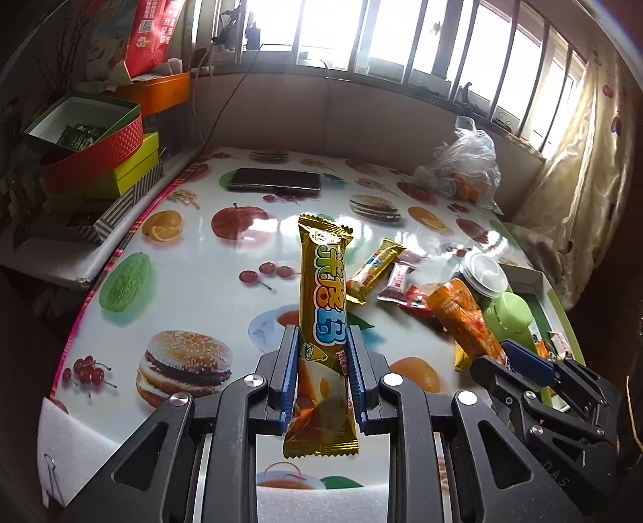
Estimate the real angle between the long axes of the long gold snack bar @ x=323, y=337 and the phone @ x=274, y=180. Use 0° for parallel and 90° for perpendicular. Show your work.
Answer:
Ends: lower x=322, y=459; upper x=323, y=214
Axis, upper to lower (right, down, forward): x=-0.01, y=0.84, z=-0.54
Other ends: right x=321, y=185; left x=228, y=178
Other axis, left to right: x=0.99, y=0.10, z=0.11
Result: 89°
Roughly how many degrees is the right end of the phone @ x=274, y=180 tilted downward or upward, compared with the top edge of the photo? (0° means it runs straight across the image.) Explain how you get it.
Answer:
Ends: right x=321, y=185; left x=228, y=178
Result: 4° down
